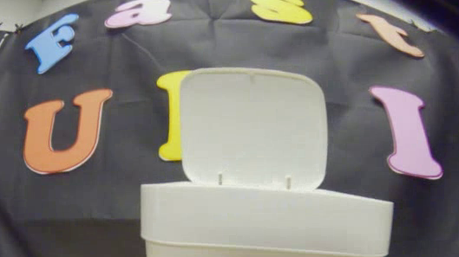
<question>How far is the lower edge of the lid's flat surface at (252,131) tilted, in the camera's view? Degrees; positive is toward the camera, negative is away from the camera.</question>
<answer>7</answer>
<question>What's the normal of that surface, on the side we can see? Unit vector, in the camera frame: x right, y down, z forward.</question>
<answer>x=-0.05, y=-0.12, z=-0.99</answer>
